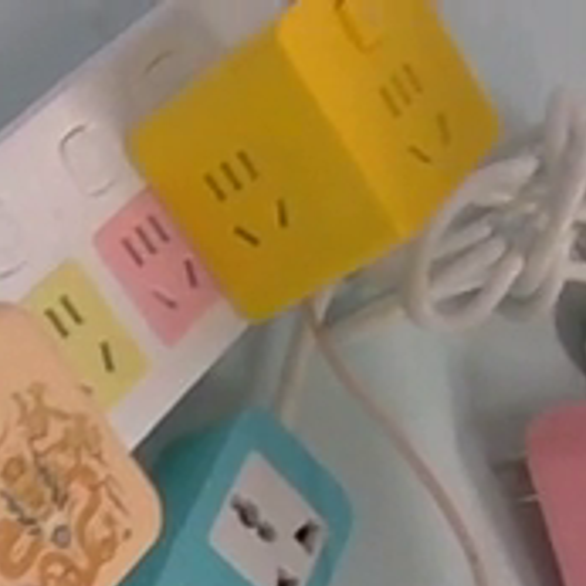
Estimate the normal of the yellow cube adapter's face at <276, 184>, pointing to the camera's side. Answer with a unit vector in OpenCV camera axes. (-0.46, 0.49, -0.75)
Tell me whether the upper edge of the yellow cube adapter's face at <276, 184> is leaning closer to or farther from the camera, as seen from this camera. Closer to the camera.
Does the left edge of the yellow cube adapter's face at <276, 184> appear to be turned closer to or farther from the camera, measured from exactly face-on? Farther from the camera.
